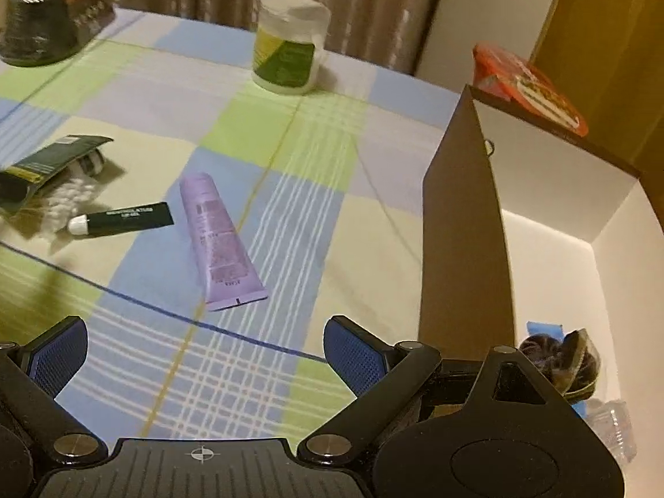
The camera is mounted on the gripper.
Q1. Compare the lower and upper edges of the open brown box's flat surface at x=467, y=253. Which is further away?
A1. the upper edge

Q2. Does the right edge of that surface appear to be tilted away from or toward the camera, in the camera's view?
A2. toward the camera

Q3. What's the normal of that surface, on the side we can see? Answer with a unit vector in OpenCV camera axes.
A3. [-0.95, -0.29, -0.08]

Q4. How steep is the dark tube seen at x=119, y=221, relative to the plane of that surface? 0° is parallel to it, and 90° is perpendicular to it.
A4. 50 degrees

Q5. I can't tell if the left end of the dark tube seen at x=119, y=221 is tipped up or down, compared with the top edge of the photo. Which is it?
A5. down

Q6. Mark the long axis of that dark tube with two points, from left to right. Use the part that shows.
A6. x=65, y=230 and x=172, y=213

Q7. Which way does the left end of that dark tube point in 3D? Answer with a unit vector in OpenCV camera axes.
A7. [-0.81, 0.18, -0.56]

